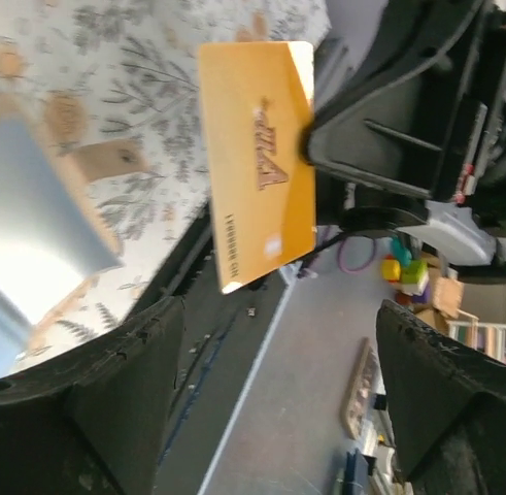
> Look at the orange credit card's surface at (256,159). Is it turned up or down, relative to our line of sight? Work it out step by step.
Normal (right, down, forward): (0.68, 0.24, -0.69)
Result: down
